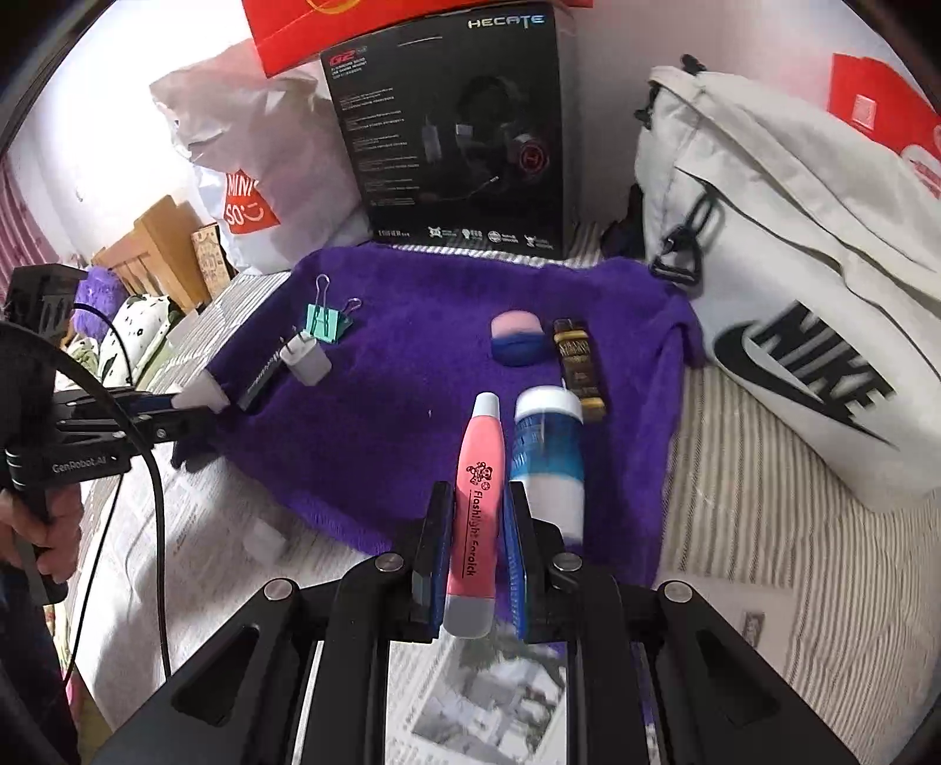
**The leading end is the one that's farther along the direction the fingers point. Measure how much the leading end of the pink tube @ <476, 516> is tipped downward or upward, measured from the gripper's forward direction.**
45 deg up

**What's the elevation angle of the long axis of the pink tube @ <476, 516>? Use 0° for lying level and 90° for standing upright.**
5 deg

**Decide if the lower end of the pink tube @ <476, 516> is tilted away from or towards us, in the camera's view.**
towards

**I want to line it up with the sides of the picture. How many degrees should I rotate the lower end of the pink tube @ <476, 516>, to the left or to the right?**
turn it 5 deg right

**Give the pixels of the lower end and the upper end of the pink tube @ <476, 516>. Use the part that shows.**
<464, 637> and <487, 393>

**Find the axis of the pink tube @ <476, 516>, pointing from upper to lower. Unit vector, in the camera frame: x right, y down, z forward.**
x=-0.10, y=0.84, z=-0.54

